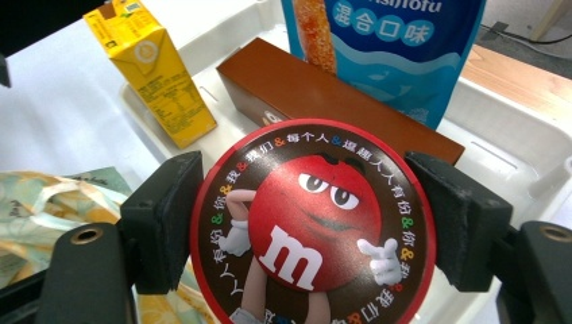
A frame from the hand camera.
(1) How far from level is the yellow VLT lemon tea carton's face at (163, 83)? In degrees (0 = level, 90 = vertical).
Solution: 89°
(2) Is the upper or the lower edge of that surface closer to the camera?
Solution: upper
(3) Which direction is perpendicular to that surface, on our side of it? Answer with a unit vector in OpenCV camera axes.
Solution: [0.58, 0.63, -0.51]
